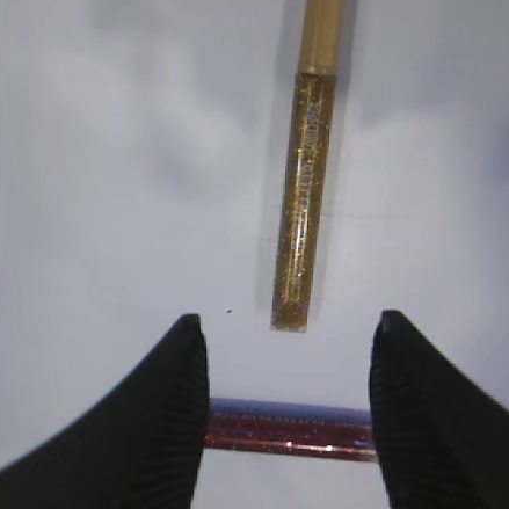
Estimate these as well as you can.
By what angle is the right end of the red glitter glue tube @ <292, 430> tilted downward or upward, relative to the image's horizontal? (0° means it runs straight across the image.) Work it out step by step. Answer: Ends: right <376, 438>; left <208, 423>
Result: down by 5 deg
